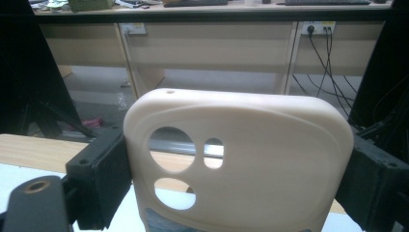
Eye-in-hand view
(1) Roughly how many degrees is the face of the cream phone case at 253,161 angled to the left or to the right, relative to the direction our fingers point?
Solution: 9° to the left.
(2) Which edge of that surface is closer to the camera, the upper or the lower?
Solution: The upper edge.
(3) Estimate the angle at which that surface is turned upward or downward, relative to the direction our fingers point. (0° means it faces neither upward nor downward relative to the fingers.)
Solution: 2° downward.
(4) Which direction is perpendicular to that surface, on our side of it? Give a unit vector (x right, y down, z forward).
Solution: (-0.15, 0.34, -0.93)
